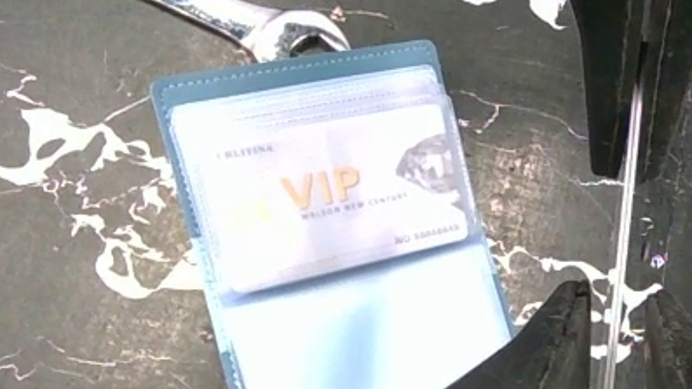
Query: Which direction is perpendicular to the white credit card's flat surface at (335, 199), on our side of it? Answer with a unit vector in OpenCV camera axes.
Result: x=0.10, y=-0.05, z=-0.99
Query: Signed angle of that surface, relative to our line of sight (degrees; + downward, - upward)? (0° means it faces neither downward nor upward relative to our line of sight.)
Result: -2
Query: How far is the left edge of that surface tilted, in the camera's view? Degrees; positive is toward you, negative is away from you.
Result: 5
